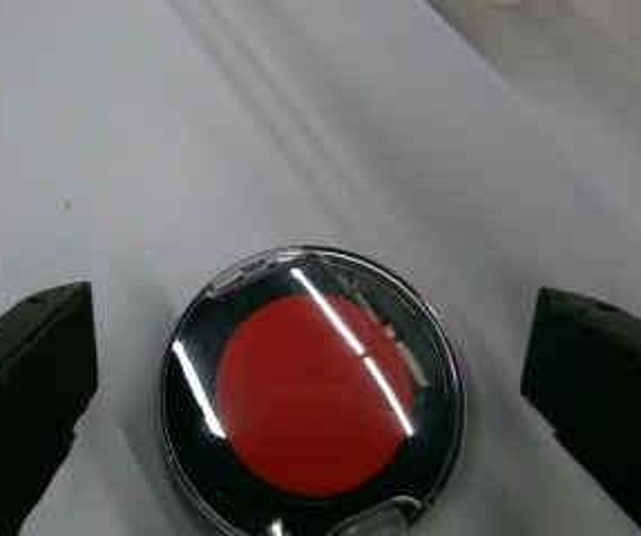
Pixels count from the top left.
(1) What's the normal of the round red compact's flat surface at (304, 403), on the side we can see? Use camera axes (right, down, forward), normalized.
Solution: (0.08, -0.30, -0.95)
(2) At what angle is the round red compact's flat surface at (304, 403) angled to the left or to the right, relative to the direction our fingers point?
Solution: 3 degrees to the left
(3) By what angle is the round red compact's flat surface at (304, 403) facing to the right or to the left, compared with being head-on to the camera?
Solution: 3 degrees to the right
